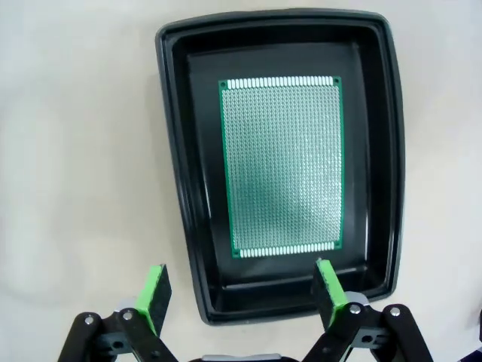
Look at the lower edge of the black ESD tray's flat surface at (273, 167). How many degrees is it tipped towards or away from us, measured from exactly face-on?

9° away from us

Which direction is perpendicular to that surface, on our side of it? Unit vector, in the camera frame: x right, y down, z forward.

(0.01, 0.21, -0.98)

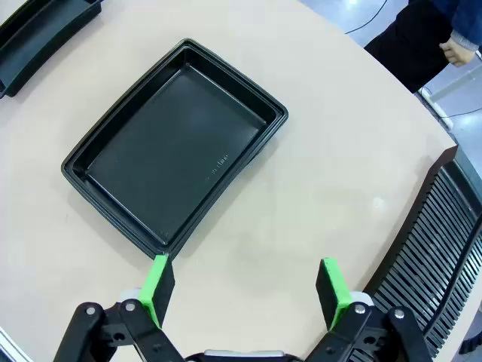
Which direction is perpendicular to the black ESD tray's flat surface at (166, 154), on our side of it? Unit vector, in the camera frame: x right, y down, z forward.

(0.15, -0.17, -0.97)

